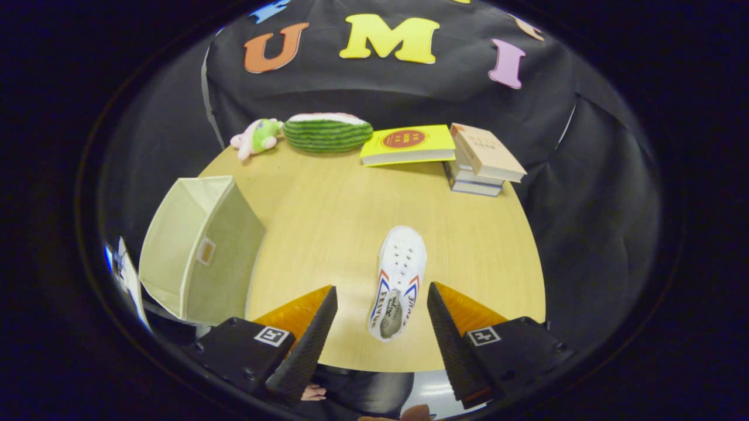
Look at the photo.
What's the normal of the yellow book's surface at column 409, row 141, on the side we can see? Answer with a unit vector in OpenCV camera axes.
(-0.30, -0.59, -0.75)
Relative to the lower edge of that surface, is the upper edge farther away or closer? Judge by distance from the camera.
farther away
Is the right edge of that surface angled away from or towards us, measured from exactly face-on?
towards us
